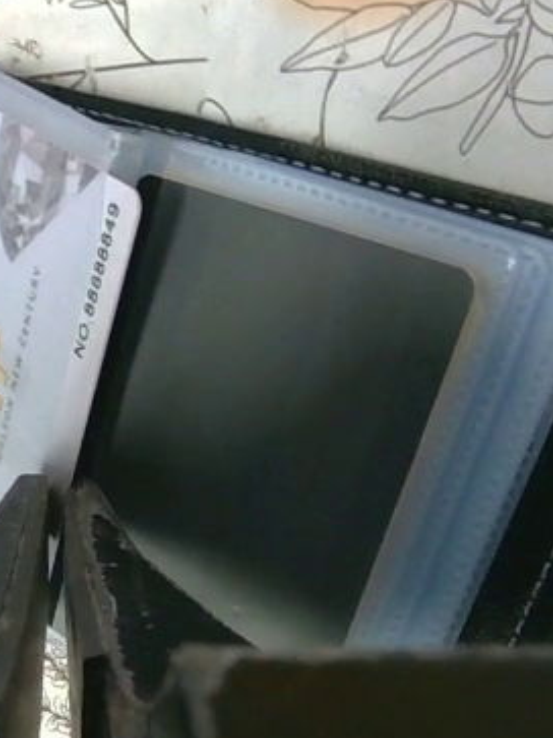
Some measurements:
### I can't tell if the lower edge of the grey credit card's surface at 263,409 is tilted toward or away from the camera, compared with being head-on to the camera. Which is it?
away

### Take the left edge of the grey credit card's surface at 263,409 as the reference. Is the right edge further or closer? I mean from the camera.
closer

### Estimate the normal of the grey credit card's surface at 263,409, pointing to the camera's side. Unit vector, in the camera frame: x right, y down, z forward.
[-0.47, 0.12, -0.87]

